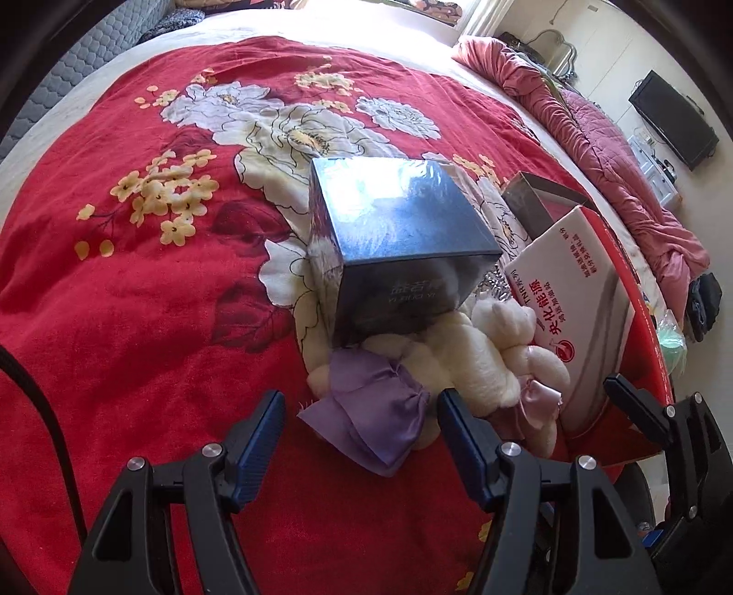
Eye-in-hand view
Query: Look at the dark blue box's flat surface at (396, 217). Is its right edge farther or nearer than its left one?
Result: Farther.
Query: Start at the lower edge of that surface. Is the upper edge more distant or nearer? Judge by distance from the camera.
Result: More distant.
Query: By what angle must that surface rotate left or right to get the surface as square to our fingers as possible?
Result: Turn it left by 12°.
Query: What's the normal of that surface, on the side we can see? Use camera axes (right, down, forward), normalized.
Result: [0.18, -0.51, -0.84]
